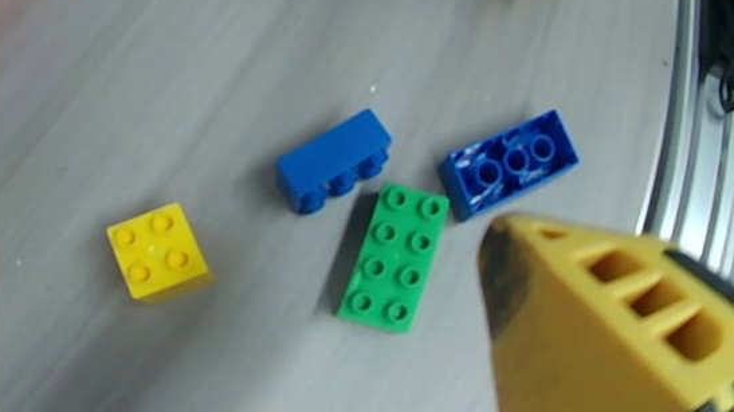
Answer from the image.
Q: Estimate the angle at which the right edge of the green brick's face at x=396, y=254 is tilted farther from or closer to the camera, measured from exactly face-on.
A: Farther by 11°.
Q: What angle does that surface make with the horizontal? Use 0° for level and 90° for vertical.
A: 1°.
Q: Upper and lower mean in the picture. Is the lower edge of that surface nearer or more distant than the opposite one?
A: Nearer.
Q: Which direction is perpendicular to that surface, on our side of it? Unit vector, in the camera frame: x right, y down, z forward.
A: x=0.13, y=-0.24, z=-0.96
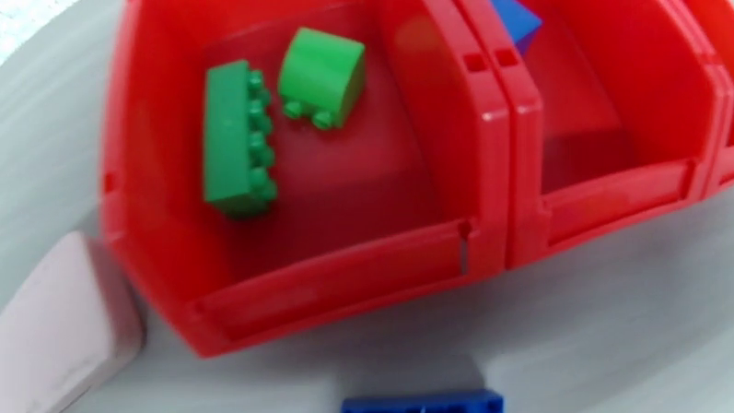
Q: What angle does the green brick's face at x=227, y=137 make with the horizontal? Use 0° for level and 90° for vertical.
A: 3°.
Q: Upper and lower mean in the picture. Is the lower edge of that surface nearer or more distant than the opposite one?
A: Nearer.
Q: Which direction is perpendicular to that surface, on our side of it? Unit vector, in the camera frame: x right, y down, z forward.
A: x=0.03, y=-0.27, z=-0.96
